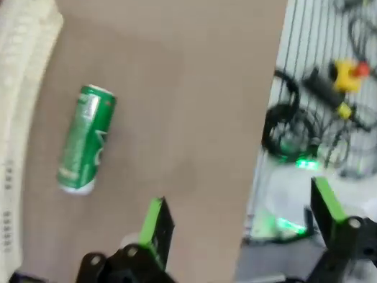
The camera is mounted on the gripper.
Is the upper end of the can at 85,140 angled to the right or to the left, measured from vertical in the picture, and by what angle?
Right by 15°.
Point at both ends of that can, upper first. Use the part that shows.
101,88 and 73,194
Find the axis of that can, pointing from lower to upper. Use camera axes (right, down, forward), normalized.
[0.29, -0.96, 0.00]
